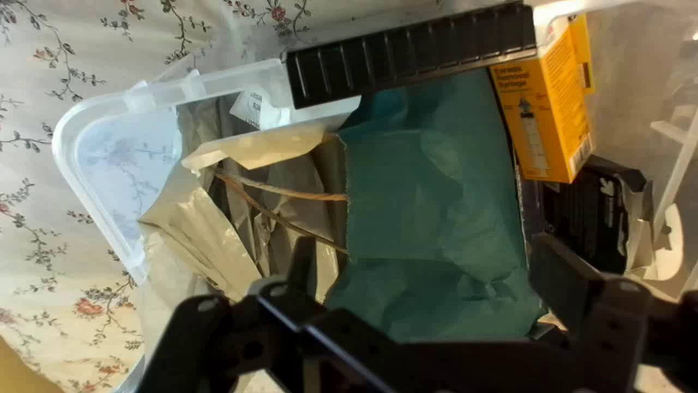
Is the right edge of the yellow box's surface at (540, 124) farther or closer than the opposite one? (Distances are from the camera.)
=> closer
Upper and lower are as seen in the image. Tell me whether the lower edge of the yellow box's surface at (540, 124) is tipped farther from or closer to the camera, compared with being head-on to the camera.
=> farther
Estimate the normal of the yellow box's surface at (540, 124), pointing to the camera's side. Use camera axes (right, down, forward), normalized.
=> (-0.65, 0.65, -0.40)
